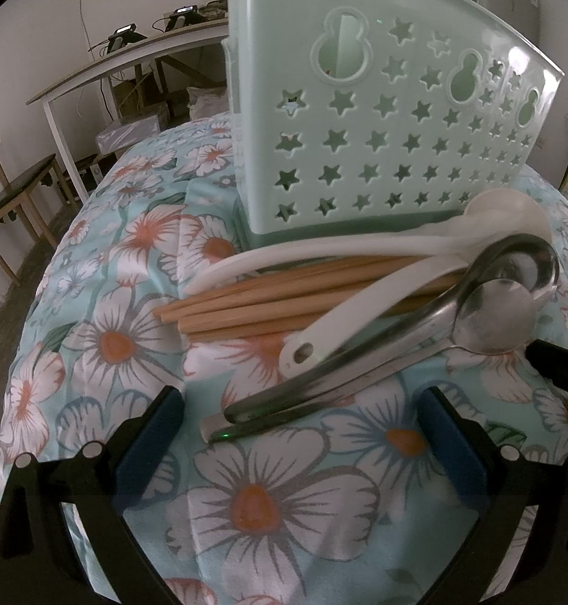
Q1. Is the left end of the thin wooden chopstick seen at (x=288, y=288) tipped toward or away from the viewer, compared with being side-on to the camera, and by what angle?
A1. away from the viewer by 4 degrees

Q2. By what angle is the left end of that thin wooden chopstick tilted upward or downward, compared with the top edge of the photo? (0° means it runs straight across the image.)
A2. downward by 12 degrees

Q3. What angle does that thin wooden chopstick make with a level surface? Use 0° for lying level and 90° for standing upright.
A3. 6 degrees

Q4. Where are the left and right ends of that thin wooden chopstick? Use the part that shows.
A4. (x=159, y=318) and (x=418, y=263)

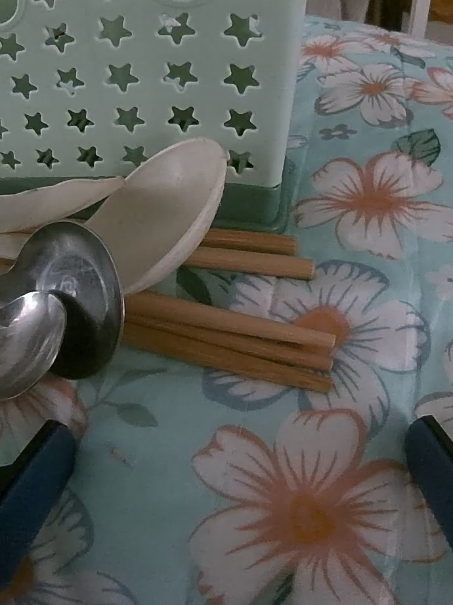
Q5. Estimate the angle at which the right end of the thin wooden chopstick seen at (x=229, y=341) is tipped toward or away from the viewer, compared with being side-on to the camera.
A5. toward the viewer by 4 degrees

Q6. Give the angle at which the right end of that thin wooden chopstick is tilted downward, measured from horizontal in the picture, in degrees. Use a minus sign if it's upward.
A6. 13

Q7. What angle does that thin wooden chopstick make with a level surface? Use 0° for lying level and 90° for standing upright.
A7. 4 degrees

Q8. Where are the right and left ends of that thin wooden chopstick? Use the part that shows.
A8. (x=332, y=364) and (x=127, y=317)

